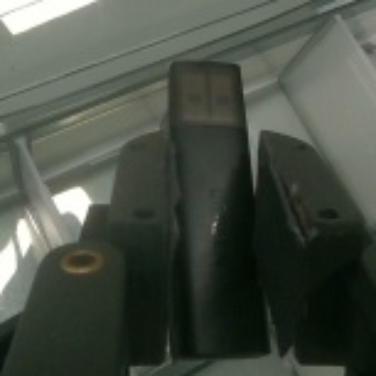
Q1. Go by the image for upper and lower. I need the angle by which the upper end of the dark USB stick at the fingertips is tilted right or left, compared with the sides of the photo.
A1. left by 4 degrees

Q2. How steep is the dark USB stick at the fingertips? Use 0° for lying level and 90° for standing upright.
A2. 15 degrees

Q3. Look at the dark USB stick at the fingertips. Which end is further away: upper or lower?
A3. the upper end

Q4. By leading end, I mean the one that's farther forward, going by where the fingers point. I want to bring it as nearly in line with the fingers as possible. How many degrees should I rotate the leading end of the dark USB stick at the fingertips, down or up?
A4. turn it down by 37 degrees

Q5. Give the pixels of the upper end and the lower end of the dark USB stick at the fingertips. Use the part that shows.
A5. (202, 62) and (223, 356)

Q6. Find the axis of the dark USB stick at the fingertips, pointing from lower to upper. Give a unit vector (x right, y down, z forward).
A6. (-0.03, -0.86, 0.51)

